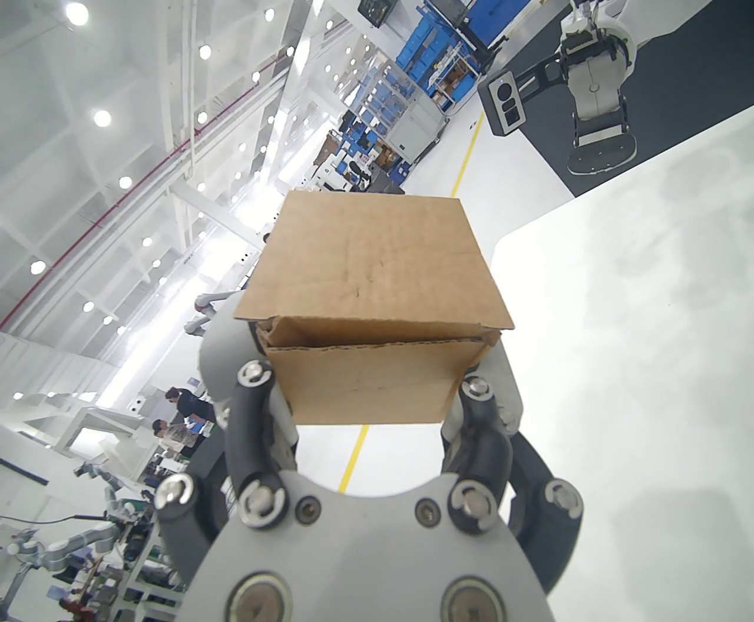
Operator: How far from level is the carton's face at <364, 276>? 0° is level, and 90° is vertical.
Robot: 59°
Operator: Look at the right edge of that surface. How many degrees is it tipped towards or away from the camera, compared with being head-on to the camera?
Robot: 3° away from the camera
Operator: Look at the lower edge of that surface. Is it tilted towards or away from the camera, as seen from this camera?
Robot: towards the camera
